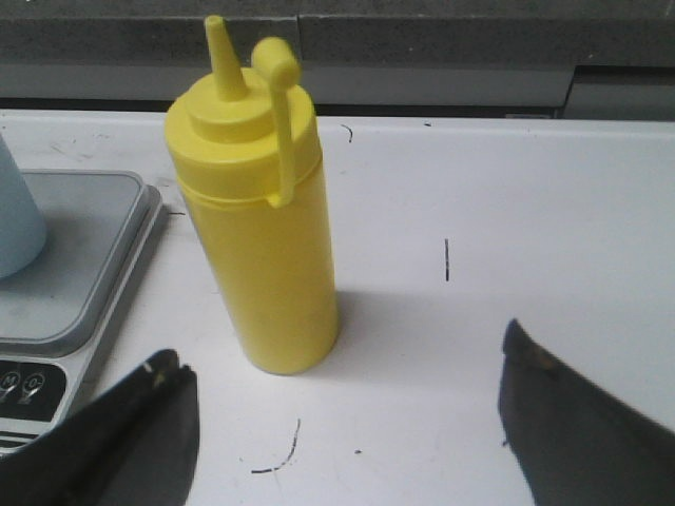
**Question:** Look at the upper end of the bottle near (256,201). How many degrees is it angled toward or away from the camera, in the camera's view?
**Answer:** toward the camera by 46 degrees

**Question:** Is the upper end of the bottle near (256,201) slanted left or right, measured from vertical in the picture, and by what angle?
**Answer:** left by 13 degrees

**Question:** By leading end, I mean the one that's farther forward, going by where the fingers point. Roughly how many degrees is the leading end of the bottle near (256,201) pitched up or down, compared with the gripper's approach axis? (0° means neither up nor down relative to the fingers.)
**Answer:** down by 64 degrees

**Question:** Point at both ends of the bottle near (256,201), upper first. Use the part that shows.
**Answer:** (214,15) and (295,373)

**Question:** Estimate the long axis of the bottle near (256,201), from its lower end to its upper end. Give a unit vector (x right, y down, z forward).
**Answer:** [-0.06, -0.67, -0.74]

